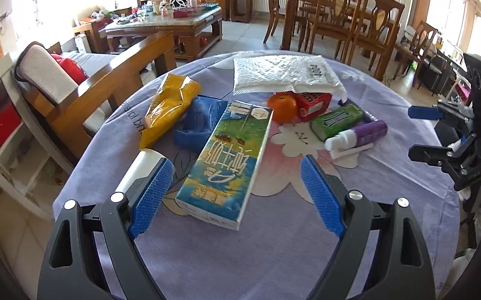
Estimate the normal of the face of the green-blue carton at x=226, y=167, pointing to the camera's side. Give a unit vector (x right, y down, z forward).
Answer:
x=0.04, y=-0.55, z=-0.83
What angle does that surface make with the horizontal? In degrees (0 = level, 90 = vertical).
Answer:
1°.
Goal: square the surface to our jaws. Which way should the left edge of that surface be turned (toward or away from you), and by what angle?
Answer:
0°.
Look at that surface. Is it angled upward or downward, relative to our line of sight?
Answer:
Up.
